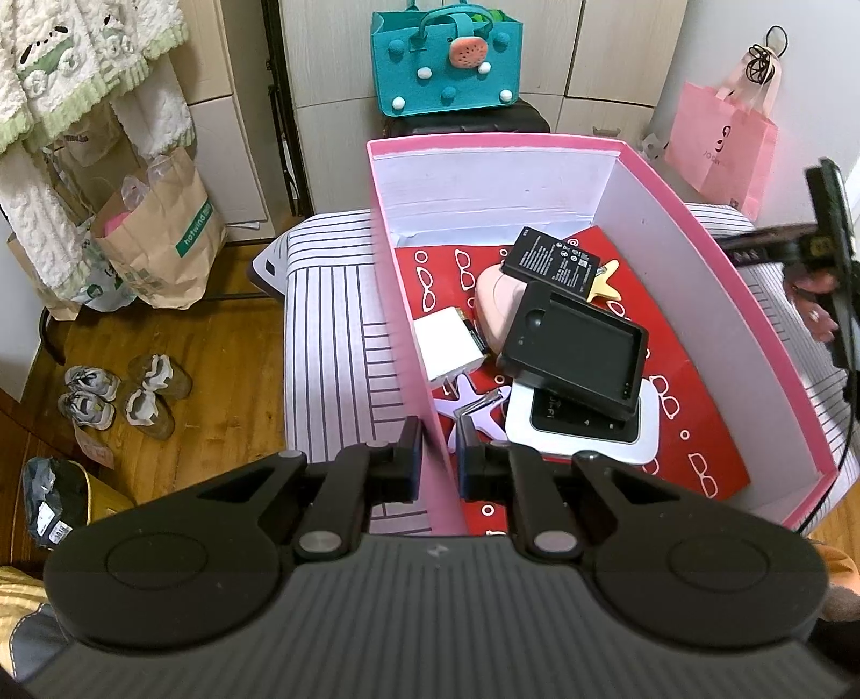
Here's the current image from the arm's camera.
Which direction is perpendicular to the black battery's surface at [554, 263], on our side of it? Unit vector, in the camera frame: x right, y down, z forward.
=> x=0.03, y=-0.49, z=-0.87
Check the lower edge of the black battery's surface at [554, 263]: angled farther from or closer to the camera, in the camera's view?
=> Closer.
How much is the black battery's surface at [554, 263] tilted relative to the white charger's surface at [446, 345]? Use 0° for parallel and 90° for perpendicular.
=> 4 deg.
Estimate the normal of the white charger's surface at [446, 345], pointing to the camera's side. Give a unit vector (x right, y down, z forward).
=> x=0.09, y=-0.47, z=-0.88
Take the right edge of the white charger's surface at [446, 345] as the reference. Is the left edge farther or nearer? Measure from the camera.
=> Nearer.
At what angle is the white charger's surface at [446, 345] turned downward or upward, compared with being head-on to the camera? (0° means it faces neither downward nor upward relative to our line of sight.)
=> 29 deg up.
